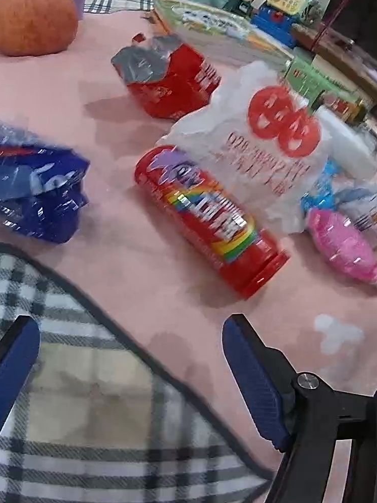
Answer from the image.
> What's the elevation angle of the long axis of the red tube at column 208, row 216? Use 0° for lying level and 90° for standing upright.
1 degree
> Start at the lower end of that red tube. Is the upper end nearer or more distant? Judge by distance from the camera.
more distant
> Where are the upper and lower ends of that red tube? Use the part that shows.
column 147, row 151 and column 265, row 284
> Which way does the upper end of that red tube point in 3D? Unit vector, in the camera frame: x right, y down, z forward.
(-0.62, -0.75, 0.21)
